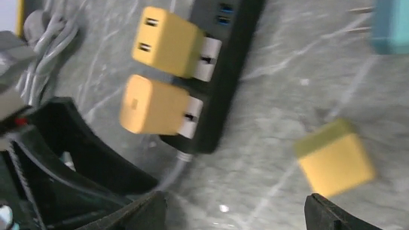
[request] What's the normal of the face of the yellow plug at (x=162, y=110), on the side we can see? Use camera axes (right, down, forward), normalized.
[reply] x=0.64, y=0.36, z=-0.68
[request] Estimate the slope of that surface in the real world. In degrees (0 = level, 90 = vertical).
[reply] 85 degrees
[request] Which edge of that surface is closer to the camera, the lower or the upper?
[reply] Upper
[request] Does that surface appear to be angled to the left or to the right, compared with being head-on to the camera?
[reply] Right
